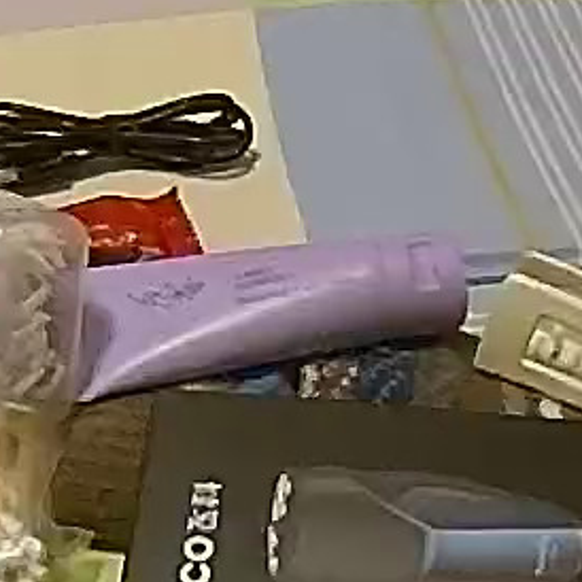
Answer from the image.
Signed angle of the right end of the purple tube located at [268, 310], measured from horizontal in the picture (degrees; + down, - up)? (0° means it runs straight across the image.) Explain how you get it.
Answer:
Ends: right [468, 279]; left [68, 345]
Result: -9
